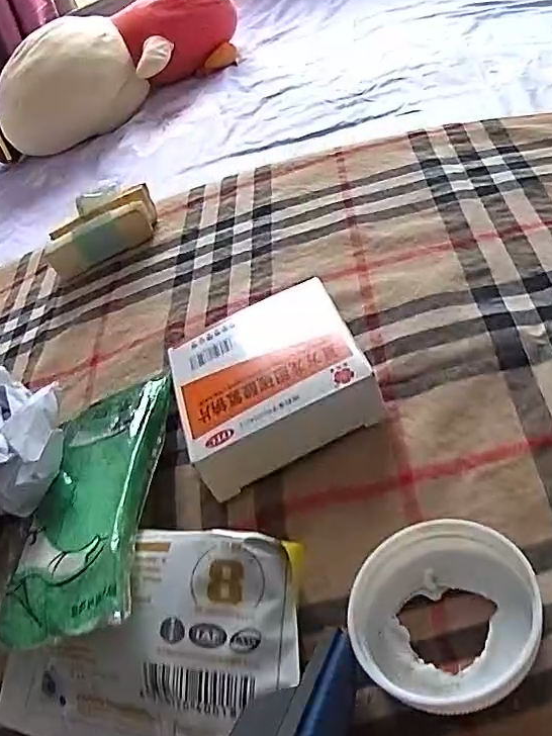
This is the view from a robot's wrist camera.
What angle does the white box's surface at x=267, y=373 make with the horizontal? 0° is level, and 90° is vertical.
2°.
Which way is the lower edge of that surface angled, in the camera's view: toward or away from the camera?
Toward the camera.
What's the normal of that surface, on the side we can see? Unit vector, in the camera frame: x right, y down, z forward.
x=-0.33, y=-0.67, z=-0.67
